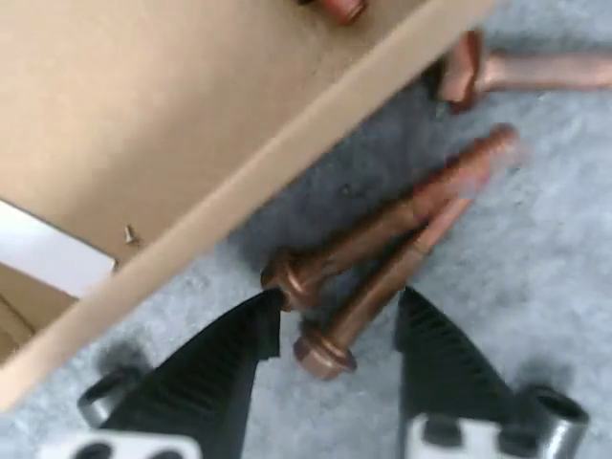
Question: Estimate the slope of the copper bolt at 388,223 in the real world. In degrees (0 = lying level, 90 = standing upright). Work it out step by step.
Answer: Ends: right 520,137; left 270,299
Axis, left to right (right, down, forward): x=0.83, y=-0.55, z=-0.09
Up: x=-0.02, y=0.22, z=-0.97
Result: 3°.

